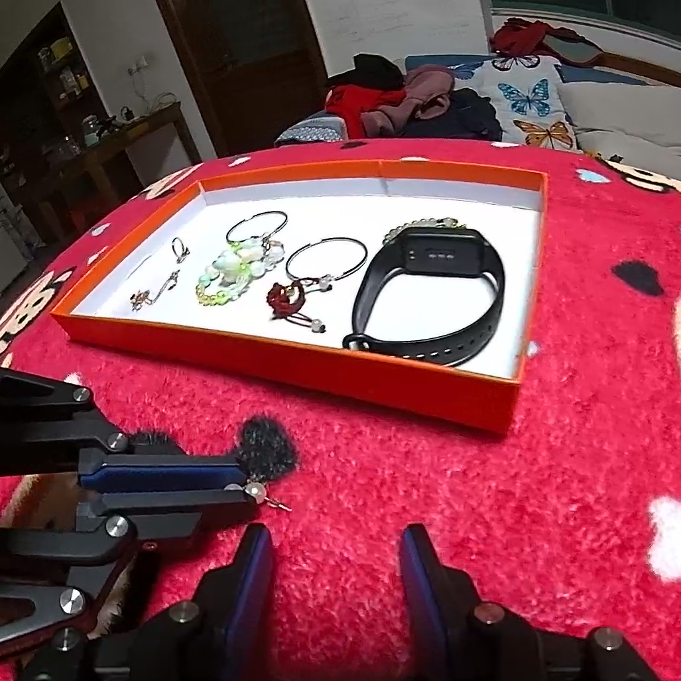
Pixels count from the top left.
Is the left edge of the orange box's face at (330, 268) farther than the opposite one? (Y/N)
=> Y
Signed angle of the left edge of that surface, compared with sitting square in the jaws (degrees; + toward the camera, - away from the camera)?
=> -12
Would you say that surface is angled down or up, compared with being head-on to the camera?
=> Up.
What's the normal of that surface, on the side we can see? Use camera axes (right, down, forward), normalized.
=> [-0.21, -0.71, -0.67]
